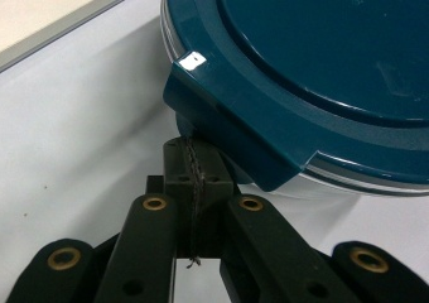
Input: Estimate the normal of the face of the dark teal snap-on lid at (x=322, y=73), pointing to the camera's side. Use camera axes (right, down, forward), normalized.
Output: x=0.21, y=-0.40, z=-0.89
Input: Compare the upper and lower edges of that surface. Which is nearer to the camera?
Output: Lower.
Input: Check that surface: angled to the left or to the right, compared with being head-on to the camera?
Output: Right.
